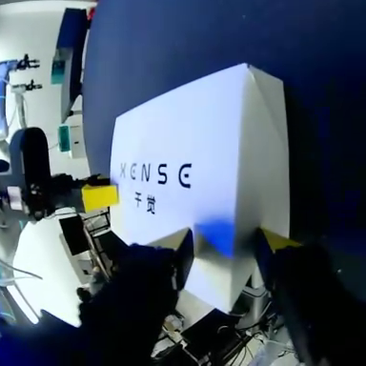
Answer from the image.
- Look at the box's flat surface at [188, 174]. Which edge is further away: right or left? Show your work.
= Normal (right, down, forward): [-0.77, 0.01, -0.63]
Result: the left edge
